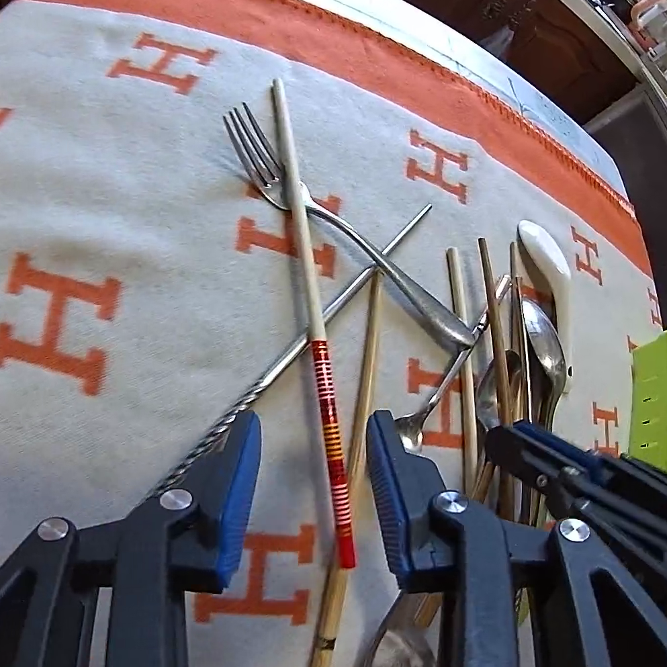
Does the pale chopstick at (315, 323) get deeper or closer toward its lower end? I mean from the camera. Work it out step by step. Ends: lower (351, 568); upper (277, 78)
Axis, upper to lower (right, down, forward): x=0.16, y=0.95, z=-0.26
Result: closer
